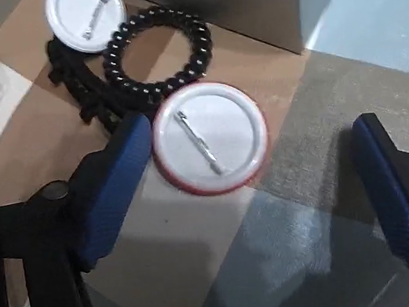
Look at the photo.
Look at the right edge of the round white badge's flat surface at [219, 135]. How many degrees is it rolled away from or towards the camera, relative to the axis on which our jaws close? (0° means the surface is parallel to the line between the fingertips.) Away by 5 degrees.
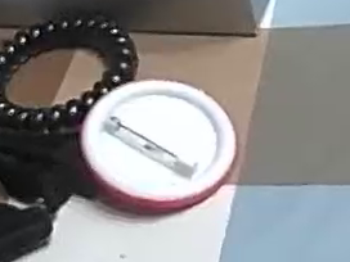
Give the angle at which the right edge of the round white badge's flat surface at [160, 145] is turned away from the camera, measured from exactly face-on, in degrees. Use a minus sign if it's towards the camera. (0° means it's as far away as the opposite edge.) 2
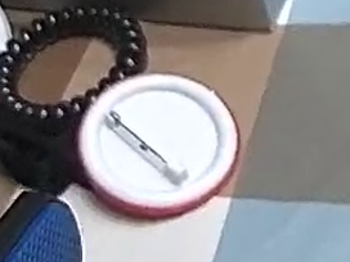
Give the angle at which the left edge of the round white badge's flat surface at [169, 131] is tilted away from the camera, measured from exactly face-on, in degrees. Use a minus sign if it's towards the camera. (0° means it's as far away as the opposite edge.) 3
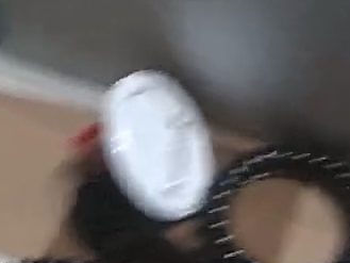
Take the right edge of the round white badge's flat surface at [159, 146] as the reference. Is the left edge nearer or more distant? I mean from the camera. Nearer.
